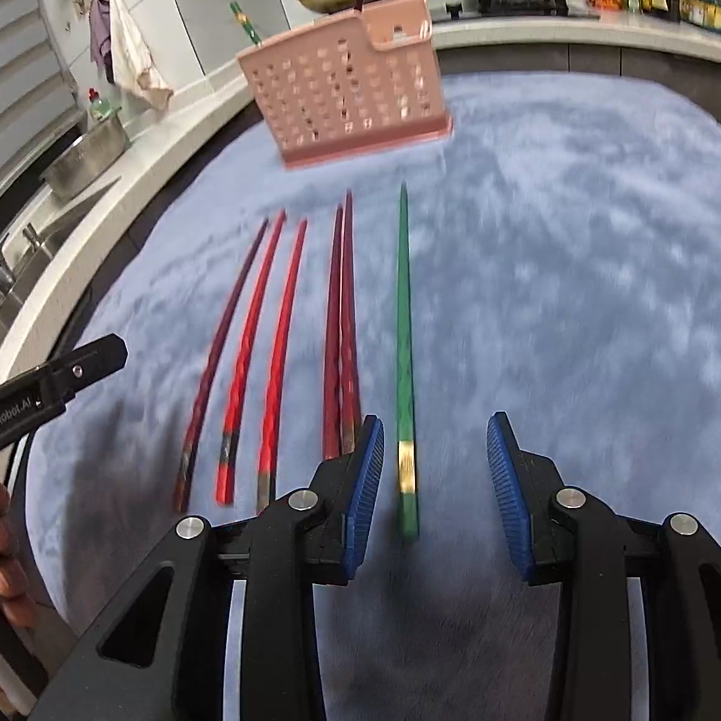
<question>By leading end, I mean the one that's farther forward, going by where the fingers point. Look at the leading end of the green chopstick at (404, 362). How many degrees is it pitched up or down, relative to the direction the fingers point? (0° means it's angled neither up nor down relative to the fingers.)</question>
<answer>Up by 38°</answer>
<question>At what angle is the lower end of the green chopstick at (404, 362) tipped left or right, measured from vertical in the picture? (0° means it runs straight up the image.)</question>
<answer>Right by 1°</answer>
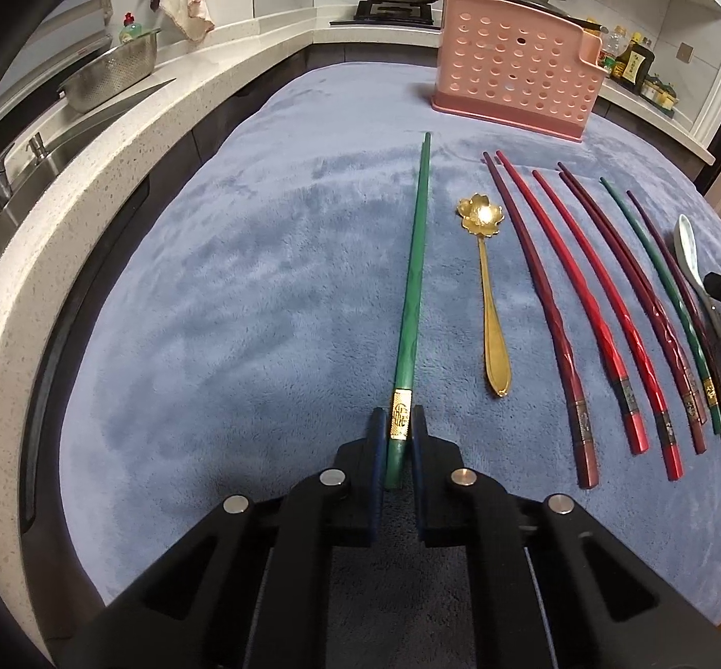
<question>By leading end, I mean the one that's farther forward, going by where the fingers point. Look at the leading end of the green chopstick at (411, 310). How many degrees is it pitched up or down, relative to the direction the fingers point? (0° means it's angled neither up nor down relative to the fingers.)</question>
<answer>Up by 46°</answer>
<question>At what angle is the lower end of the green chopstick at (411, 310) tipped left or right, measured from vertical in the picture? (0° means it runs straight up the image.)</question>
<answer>Left by 6°</answer>
